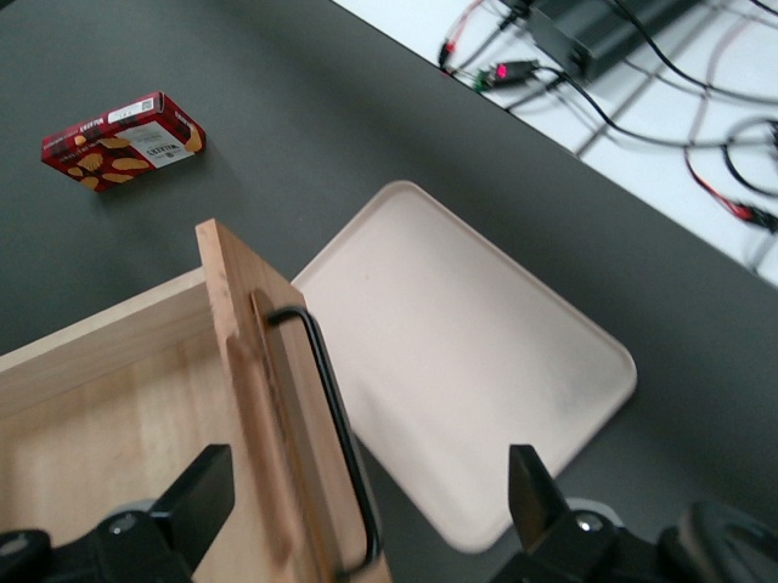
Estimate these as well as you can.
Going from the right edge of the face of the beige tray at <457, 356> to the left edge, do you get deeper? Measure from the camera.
yes
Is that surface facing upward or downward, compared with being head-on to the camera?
up
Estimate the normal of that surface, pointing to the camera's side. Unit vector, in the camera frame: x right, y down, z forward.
(-0.28, -0.28, -0.92)
